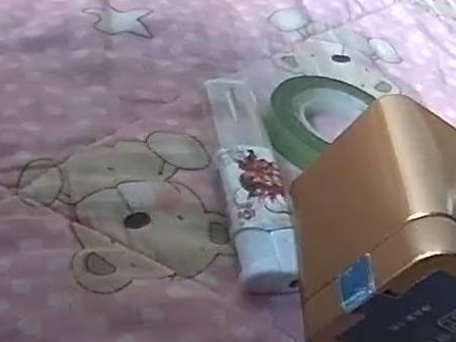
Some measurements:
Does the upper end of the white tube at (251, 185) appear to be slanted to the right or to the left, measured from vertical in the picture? left
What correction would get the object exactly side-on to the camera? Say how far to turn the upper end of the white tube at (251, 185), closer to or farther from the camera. turn it 48 degrees closer to the camera
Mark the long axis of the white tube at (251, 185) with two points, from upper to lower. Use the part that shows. (226, 77) and (275, 294)
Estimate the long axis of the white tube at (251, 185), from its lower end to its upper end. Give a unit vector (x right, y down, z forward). (-0.12, -0.65, 0.75)
